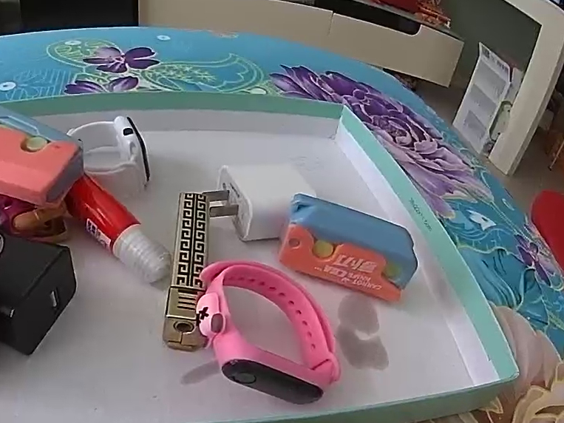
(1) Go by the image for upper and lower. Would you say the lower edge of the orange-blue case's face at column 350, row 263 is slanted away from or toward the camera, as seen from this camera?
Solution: away
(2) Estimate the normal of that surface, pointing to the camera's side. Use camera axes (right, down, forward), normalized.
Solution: x=-0.03, y=0.54, z=-0.84
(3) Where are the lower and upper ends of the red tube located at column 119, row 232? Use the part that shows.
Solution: column 164, row 279 and column 72, row 186
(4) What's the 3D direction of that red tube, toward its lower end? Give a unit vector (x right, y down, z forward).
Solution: x=0.72, y=0.68, z=-0.14
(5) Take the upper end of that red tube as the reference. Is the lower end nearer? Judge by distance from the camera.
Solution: yes
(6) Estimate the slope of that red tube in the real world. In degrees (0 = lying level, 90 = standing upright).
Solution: 13°
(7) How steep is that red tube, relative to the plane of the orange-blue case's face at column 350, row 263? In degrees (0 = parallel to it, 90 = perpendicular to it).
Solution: 28°
